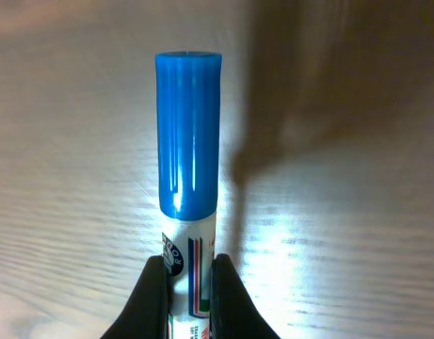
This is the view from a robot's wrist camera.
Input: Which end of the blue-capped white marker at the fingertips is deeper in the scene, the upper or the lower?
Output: The lower end.
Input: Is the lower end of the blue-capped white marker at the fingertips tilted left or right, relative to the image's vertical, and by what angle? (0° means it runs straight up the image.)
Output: Right by 1°.
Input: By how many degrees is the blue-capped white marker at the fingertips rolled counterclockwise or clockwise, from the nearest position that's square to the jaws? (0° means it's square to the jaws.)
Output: Counterclockwise by 2°.
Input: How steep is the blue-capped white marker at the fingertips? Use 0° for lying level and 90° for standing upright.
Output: 6°.
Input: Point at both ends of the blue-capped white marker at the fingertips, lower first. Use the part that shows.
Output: x=192, y=338 and x=185, y=51
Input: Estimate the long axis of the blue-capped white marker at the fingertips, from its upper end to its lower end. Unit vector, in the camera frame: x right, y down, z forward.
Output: [-0.01, 0.94, 0.33]
